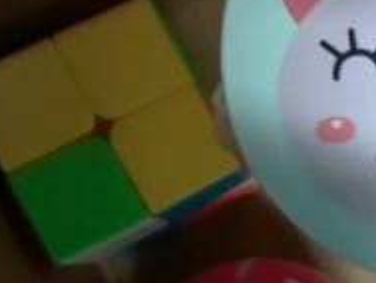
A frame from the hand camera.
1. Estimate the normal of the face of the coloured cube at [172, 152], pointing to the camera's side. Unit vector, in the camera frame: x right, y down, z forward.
x=-0.15, y=-0.14, z=-0.98
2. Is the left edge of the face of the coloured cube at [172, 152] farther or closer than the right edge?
Farther.
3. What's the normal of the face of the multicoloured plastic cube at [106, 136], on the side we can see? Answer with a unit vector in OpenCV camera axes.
x=-0.19, y=-0.14, z=-0.97
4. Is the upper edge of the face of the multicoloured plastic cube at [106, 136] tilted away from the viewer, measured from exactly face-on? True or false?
True.
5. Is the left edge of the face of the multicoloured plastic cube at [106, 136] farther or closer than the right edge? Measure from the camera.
Farther.
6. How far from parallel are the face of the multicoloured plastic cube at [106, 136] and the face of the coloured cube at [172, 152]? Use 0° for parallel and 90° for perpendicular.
2°.
